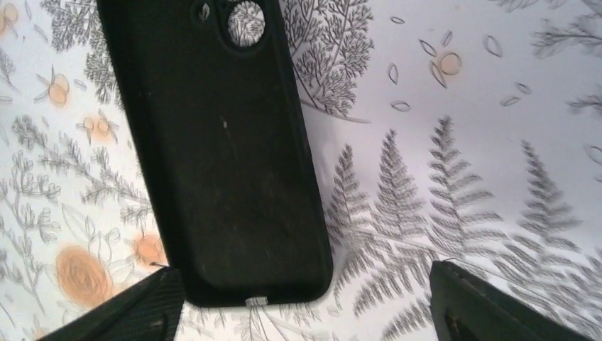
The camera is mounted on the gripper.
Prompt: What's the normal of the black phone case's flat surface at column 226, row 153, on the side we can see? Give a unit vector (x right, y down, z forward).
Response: x=-0.24, y=0.21, z=-0.95

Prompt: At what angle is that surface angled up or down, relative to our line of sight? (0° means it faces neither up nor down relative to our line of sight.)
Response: down by 10 deg

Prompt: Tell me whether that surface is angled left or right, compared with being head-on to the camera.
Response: left

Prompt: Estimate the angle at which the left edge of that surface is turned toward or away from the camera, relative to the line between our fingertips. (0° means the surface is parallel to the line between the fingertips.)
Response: away by 12 deg

